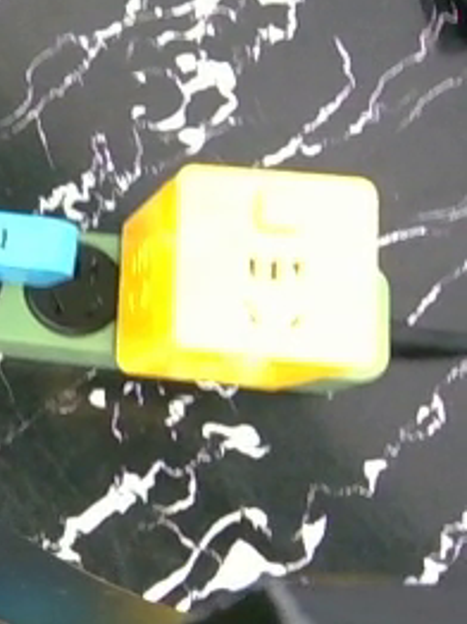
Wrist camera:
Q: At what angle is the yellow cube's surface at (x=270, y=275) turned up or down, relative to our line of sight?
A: 13° up.
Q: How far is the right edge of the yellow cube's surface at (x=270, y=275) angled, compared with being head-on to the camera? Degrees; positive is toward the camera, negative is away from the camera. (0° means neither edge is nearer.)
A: -25
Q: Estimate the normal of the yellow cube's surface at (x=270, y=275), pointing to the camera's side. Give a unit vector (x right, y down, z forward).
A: [0.38, -0.17, -0.91]
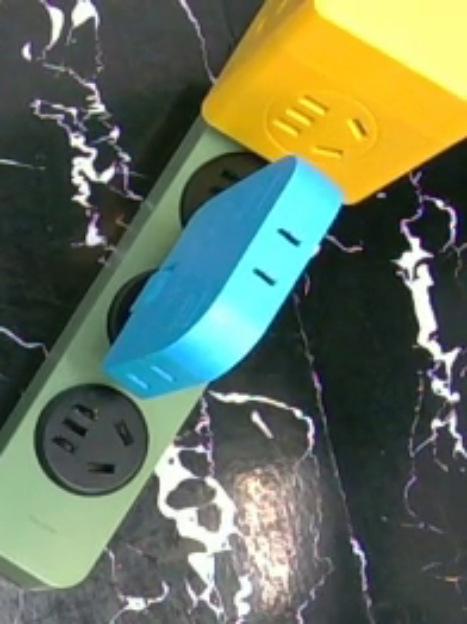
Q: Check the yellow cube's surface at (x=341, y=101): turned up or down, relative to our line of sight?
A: Down.
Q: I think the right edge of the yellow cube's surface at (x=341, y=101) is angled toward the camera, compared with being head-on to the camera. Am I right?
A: Yep.
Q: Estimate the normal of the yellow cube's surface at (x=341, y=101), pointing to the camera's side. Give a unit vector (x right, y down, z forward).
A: [-0.43, 0.79, -0.45]
